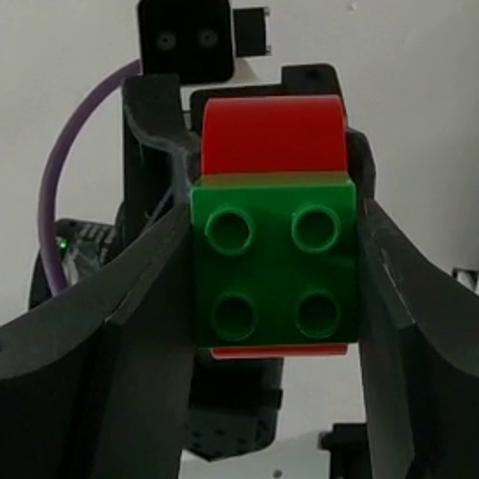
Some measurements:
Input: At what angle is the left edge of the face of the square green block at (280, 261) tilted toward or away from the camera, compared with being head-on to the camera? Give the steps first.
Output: Normal (right, down, forward): [-0.13, 0.15, -0.98]
Result: 4 degrees away.
